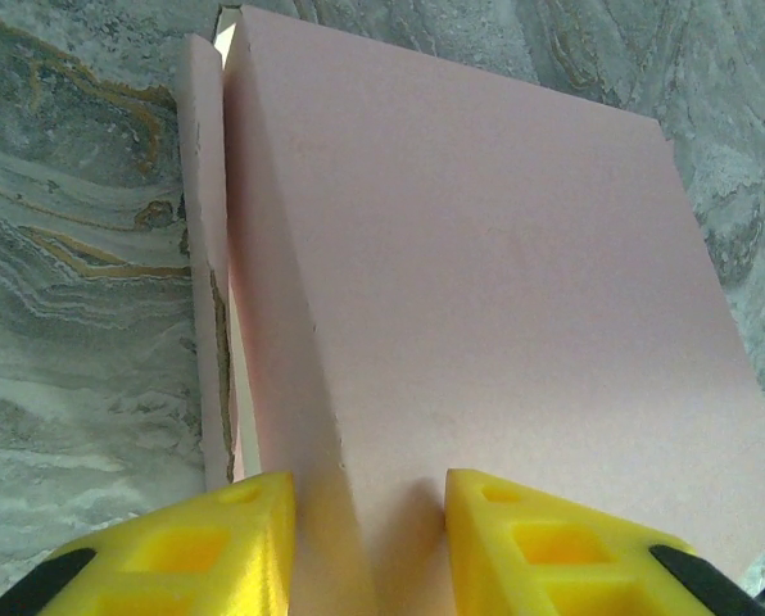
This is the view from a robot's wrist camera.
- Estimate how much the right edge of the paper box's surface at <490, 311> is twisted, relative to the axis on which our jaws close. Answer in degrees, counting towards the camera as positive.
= -33
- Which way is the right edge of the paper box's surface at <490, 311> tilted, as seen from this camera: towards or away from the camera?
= away
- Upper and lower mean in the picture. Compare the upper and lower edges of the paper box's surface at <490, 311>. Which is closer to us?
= lower
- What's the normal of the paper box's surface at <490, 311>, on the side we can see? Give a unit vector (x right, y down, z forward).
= (0.57, -0.28, -0.78)
